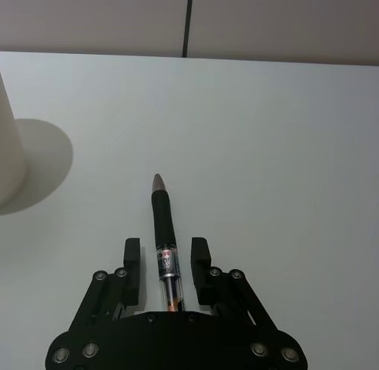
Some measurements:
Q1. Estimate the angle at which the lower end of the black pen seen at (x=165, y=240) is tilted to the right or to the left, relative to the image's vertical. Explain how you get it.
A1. Ends: lower (x=174, y=311); upper (x=157, y=174)
Result: right by 7°

